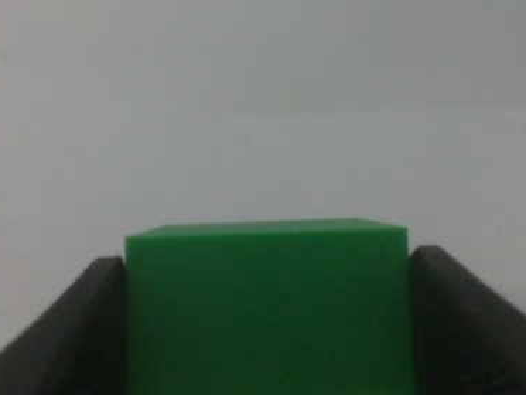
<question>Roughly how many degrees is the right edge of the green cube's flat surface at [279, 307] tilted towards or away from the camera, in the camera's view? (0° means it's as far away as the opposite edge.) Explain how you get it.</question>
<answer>Normal (right, down, forward): [0.04, -0.03, -1.00]
Result: away from the camera by 4 deg</answer>
